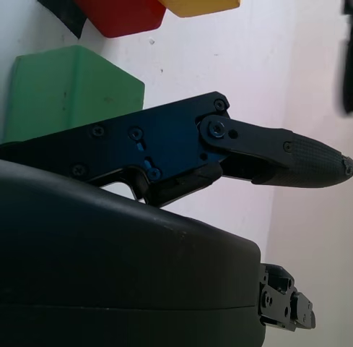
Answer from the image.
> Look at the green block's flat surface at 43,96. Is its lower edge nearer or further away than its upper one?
Nearer.
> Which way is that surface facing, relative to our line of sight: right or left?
Left.
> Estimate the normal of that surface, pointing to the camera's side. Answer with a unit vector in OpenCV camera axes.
[-0.54, -0.11, -0.83]
